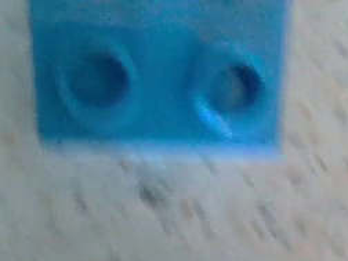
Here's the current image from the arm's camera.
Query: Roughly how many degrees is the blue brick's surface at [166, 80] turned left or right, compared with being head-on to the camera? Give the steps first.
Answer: Normal (right, down, forward): x=0.08, y=0.12, z=-0.99
Result: Right by 4 deg.
